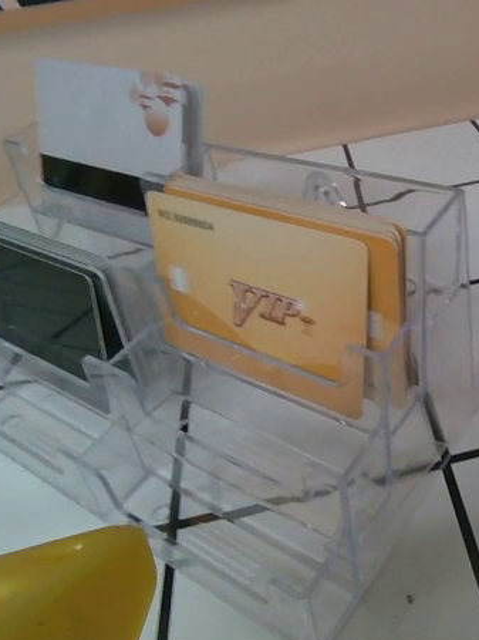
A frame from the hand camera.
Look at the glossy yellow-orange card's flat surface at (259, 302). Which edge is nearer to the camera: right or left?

The right edge

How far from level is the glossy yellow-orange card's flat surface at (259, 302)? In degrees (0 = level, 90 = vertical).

70°

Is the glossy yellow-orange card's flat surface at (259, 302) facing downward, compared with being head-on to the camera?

Yep

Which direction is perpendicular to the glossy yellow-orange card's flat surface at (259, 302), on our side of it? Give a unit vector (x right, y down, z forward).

(-0.72, 0.32, -0.62)

